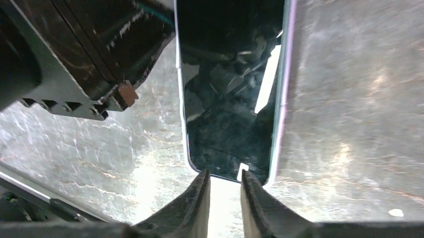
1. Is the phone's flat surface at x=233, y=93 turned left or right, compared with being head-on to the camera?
left
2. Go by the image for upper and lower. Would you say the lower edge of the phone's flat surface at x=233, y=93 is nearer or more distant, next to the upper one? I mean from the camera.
more distant
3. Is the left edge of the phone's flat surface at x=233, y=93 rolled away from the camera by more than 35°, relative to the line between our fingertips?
nope
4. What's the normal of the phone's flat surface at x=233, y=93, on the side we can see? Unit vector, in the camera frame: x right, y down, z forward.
(-0.32, 0.35, -0.88)
